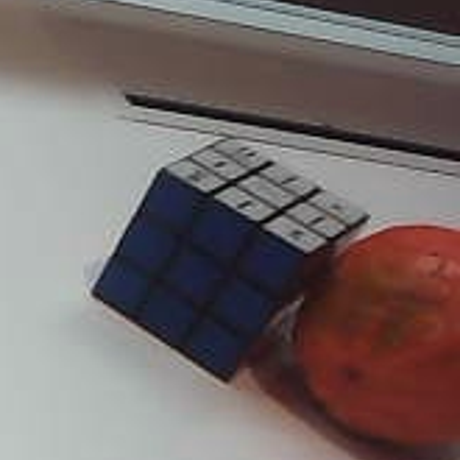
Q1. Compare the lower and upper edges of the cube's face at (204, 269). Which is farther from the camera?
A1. lower

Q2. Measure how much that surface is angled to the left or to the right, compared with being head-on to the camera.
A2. left by 25 degrees

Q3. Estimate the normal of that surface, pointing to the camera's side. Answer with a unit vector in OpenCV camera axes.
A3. (-0.39, 0.25, -0.89)

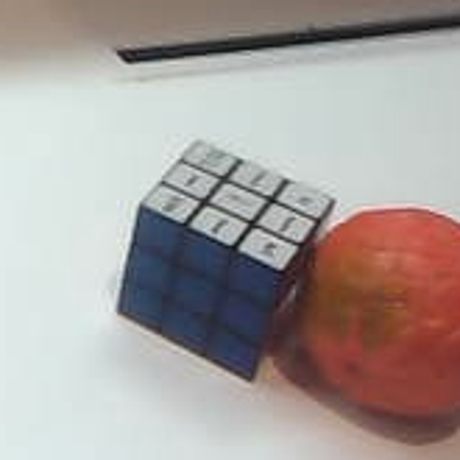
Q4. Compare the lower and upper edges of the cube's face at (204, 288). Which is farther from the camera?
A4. lower

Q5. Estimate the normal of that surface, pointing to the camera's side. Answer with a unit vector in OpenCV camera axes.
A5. (-0.38, 0.51, -0.77)

